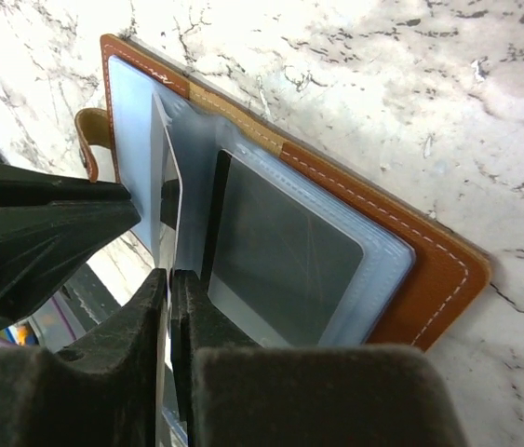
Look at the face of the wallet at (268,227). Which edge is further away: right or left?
The left edge

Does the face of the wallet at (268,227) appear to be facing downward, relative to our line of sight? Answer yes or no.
Yes

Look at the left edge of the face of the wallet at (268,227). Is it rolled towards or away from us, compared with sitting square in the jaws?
Away from us

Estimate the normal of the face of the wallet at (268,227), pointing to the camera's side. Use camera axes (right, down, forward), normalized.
x=-0.69, y=0.34, z=-0.64

